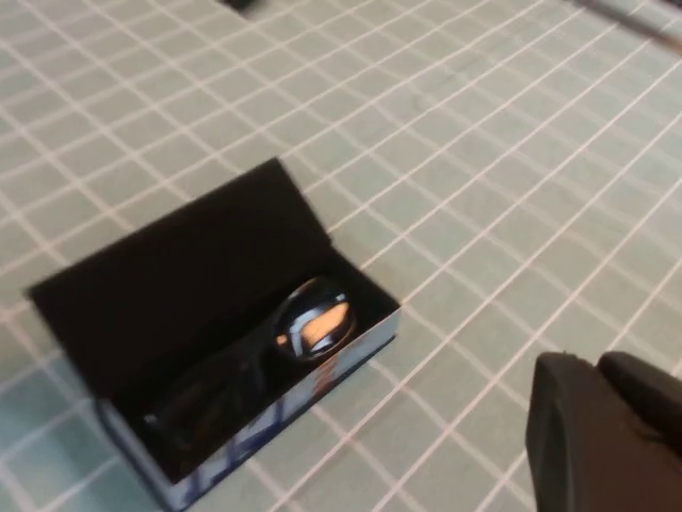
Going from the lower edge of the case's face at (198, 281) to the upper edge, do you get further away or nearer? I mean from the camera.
Further away

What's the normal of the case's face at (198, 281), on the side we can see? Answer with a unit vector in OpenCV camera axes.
x=0.19, y=-0.48, z=-0.86

